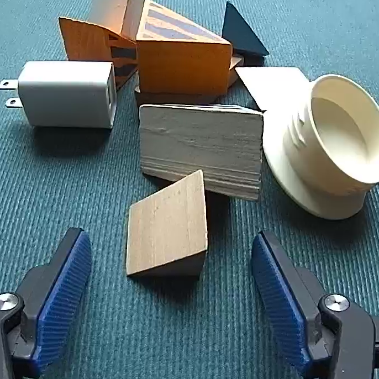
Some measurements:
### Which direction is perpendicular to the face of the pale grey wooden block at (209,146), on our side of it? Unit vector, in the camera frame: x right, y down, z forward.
[-0.57, 0.23, -0.79]

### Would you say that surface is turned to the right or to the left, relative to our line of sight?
left

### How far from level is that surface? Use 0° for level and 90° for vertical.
58 degrees

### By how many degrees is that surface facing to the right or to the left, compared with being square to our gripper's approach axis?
39 degrees left

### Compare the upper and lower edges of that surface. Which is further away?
lower

